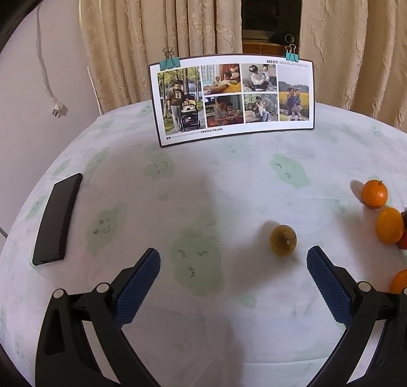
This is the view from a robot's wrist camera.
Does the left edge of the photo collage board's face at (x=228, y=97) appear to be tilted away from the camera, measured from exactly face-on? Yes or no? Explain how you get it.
Normal (right, down, forward): x=0.09, y=0.47, z=-0.88
Result: no
